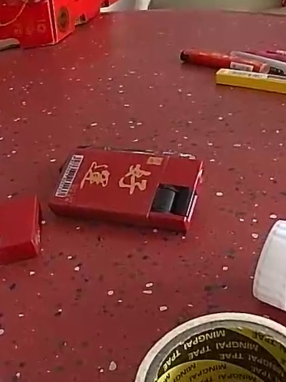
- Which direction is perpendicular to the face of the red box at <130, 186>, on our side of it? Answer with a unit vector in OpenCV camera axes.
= (-0.23, -0.54, -0.81)
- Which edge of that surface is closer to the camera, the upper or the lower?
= the lower edge
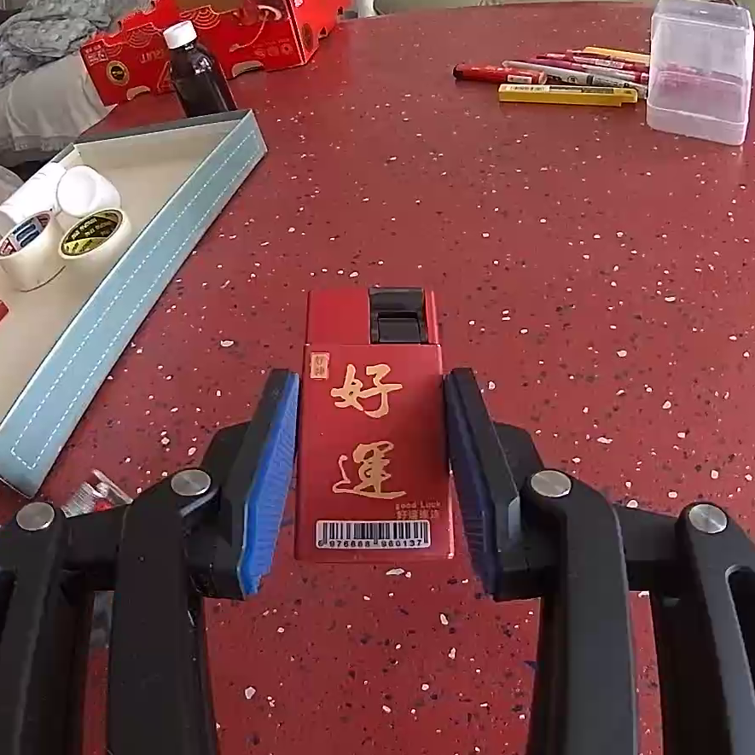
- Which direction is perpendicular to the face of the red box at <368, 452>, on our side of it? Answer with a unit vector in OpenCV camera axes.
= (0.00, -0.39, -0.92)
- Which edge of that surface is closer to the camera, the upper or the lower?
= the lower edge
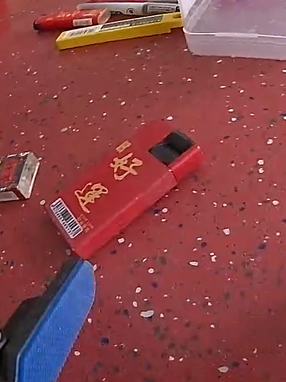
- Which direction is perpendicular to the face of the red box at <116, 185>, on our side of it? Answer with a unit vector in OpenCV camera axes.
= (-0.32, -0.57, -0.76)
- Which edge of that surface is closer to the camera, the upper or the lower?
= the lower edge
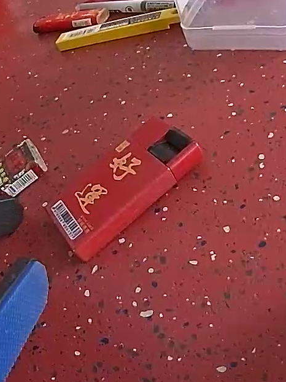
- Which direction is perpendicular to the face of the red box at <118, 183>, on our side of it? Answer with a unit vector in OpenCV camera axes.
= (-0.37, -0.55, -0.75)
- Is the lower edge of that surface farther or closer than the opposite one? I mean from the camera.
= closer
